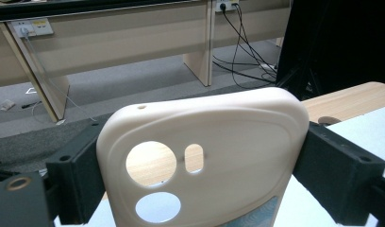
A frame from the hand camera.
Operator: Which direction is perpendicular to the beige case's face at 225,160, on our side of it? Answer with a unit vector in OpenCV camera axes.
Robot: (0.17, 0.38, -0.91)
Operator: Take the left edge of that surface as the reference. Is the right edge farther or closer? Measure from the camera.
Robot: farther
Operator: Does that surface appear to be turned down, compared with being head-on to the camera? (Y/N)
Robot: Y
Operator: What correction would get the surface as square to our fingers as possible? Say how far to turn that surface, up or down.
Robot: turn it up by 5 deg
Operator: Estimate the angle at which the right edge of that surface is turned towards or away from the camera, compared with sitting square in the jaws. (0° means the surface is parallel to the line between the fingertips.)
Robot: away by 8 deg
